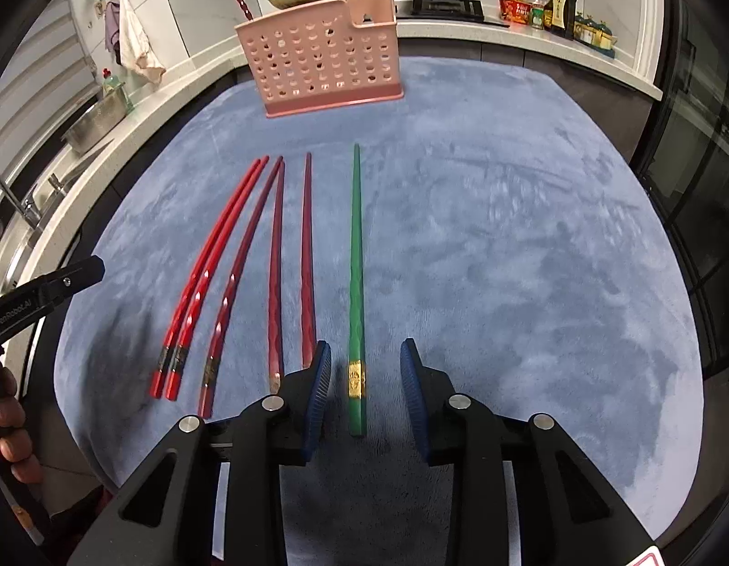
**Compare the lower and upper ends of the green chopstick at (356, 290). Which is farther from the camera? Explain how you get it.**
Ends: upper (357, 144); lower (357, 436)
Axis, lower to upper (right, down, forward): [-0.01, -0.86, 0.52]
Result: the upper end

